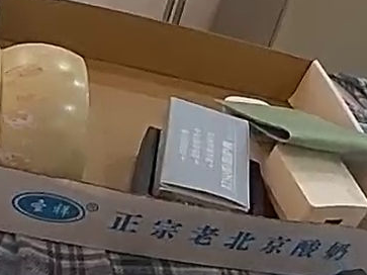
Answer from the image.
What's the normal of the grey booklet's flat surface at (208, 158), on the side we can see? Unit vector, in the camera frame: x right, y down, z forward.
x=0.32, y=-0.68, z=-0.66
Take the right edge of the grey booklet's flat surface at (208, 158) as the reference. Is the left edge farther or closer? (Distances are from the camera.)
closer
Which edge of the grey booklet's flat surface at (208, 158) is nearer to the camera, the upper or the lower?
the lower edge
